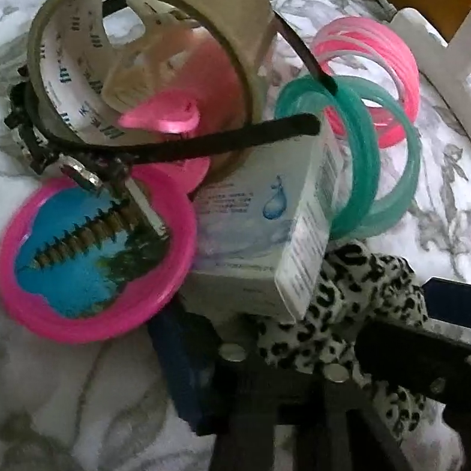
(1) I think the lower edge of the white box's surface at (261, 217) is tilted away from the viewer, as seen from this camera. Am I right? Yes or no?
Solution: no
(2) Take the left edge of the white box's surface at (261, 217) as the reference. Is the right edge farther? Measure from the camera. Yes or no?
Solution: no
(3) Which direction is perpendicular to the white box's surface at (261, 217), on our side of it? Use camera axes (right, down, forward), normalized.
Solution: (-0.24, -0.56, -0.79)
